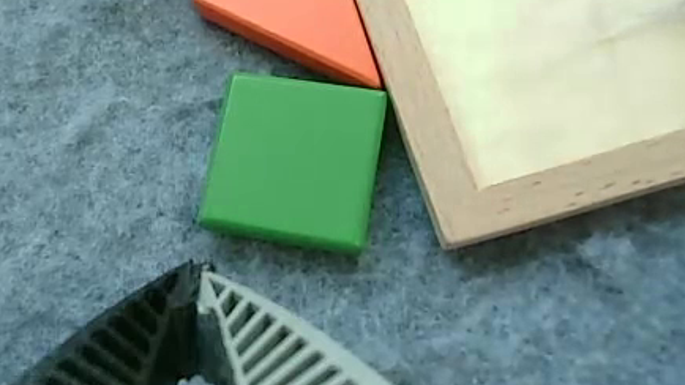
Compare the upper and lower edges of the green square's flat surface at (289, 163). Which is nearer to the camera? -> The lower edge.
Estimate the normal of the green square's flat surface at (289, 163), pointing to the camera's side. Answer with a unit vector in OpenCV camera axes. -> [-0.01, -0.25, -0.97]
